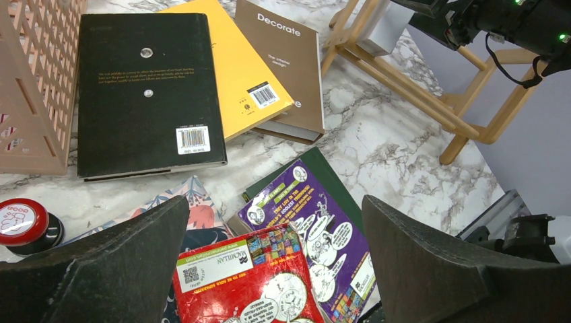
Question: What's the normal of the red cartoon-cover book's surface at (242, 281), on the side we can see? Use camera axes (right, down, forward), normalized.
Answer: x=0.40, y=-0.32, z=-0.86

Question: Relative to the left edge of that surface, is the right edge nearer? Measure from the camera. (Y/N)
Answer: N

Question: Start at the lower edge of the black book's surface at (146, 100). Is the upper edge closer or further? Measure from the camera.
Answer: further

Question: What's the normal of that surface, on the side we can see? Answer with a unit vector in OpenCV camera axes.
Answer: x=0.17, y=-0.35, z=-0.92

